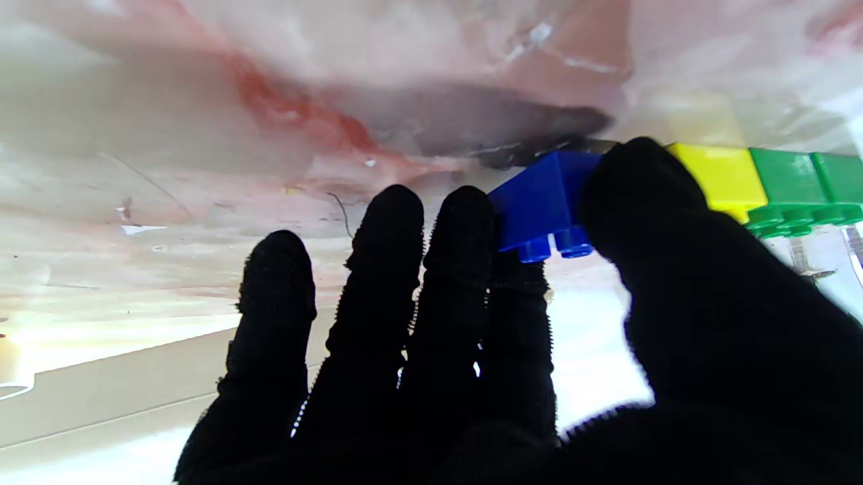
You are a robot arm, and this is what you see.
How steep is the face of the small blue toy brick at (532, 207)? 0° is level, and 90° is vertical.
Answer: 87 degrees
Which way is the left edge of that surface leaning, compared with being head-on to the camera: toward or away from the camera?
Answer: Away from the camera
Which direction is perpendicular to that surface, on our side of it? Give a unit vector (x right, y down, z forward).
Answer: (-0.89, 0.01, -0.46)
